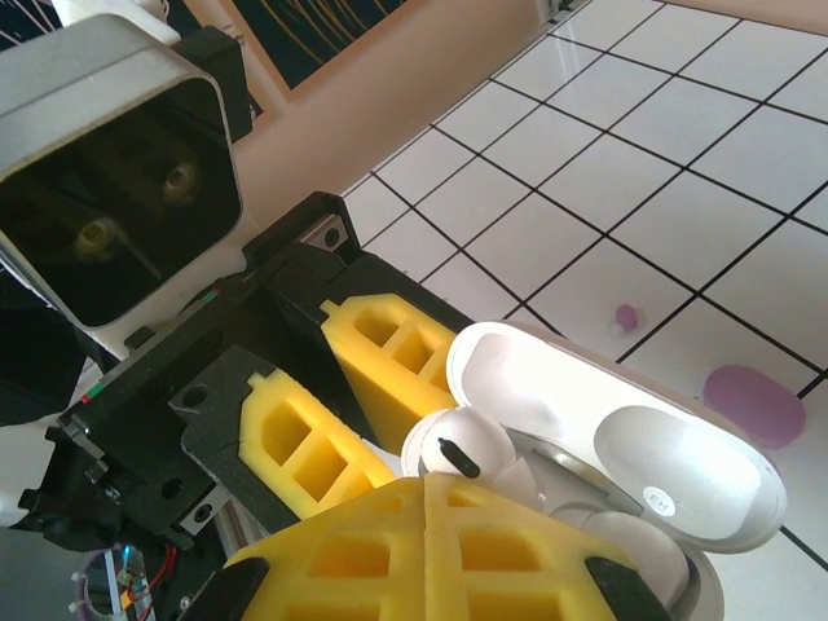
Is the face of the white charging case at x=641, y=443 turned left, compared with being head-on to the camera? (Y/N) Y
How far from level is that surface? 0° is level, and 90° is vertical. 45 deg
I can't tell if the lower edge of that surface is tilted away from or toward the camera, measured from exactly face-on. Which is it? away
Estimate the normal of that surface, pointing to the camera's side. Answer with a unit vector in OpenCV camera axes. x=-0.58, y=0.20, z=-0.79
